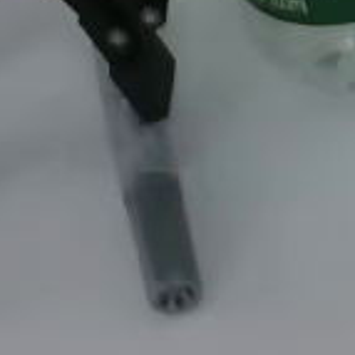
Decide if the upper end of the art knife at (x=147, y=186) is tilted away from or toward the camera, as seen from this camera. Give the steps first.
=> Ends: upper (x=111, y=64); lower (x=184, y=311)
Axis, lower to upper (right, down, forward): x=-0.21, y=-0.64, z=0.74
Result: Away from the camera
